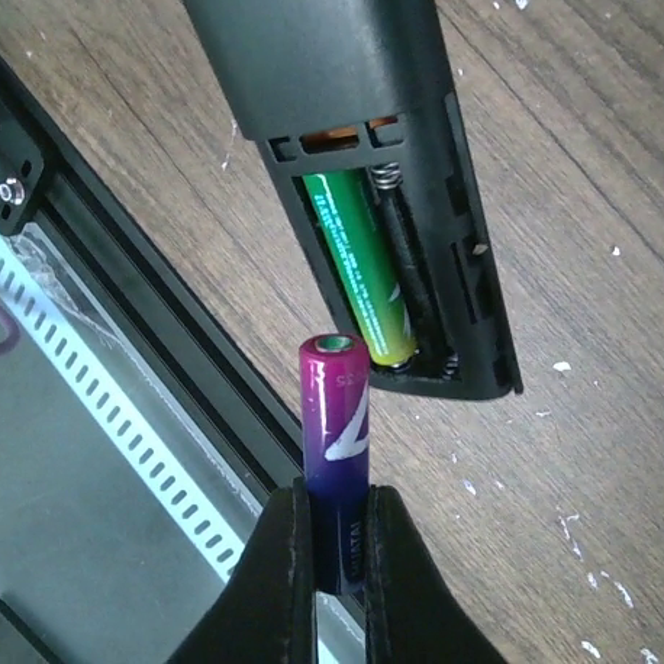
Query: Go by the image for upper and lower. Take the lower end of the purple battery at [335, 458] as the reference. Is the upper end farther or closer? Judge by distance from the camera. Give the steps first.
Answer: Ends: upper [328, 335]; lower [342, 593]
Axis, lower to upper (right, down, forward): [-0.05, -0.94, -0.34]
Result: Closer
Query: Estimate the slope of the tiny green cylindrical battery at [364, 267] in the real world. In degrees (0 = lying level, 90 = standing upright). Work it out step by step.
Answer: Ends: lower [398, 365]; upper [330, 167]
Axis, upper to lower (right, down, forward): [0.33, 0.82, 0.48]
Up: [-0.46, 0.30, -0.84]
Result: 18 deg
